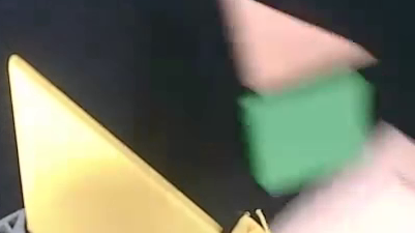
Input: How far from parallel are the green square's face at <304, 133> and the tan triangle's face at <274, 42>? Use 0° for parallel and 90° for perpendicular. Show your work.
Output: Normal (right, down, forward): (0.21, 0.38, -0.90)
Other normal: (0.21, 0.38, -0.90)
Result: 1 deg.
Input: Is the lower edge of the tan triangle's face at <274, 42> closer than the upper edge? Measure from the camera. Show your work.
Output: Normal (right, down, forward): (0.21, 0.38, -0.90)
Result: No.
